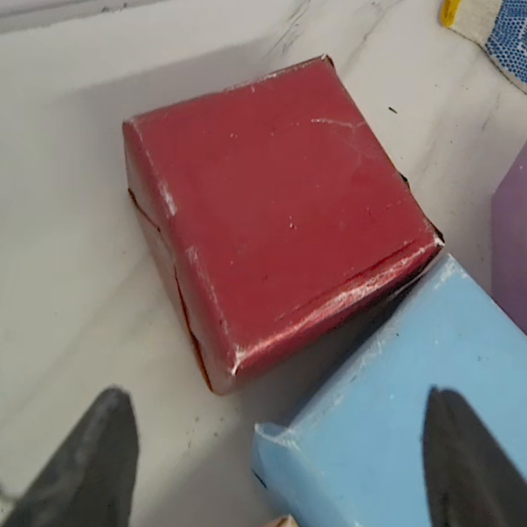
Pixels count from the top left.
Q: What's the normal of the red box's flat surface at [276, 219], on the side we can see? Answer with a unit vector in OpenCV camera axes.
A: x=0.19, y=-0.33, z=-0.92
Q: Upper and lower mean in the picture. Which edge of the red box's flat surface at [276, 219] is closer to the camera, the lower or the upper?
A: Lower
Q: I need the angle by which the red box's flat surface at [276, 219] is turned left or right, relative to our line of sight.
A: 13° right
